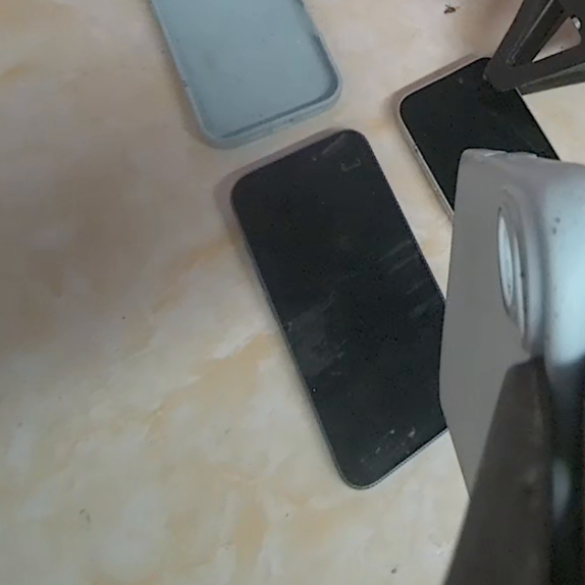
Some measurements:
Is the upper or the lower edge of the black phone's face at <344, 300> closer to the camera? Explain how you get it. Normal (right, down, forward): [-0.03, -0.21, -0.98]
Result: lower
